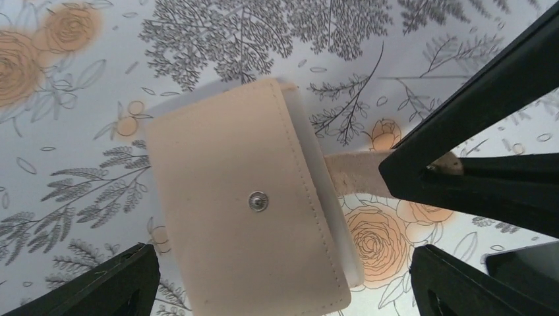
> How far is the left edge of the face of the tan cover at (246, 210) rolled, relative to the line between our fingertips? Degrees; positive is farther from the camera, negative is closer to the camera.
6
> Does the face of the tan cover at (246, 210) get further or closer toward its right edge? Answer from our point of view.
closer
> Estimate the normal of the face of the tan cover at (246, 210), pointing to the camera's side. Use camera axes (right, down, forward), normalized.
[-0.13, -0.12, -0.98]
